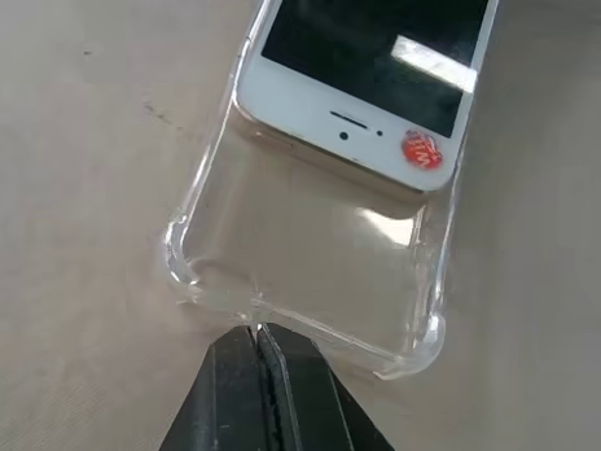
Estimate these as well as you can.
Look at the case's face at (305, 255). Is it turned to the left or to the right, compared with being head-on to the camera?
To the right.

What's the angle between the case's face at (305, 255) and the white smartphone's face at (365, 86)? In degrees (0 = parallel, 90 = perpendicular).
3 deg.

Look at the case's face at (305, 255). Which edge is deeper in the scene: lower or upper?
The upper edge.

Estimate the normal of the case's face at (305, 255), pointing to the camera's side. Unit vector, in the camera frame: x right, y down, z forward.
(0.32, -0.45, -0.84)

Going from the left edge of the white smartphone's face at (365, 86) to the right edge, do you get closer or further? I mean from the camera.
Further.

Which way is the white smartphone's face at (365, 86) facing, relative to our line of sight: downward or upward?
Upward.

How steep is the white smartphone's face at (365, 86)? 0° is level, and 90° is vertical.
4 deg.

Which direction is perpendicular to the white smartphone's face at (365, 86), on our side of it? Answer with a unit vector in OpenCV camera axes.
(0.30, -0.42, -0.86)

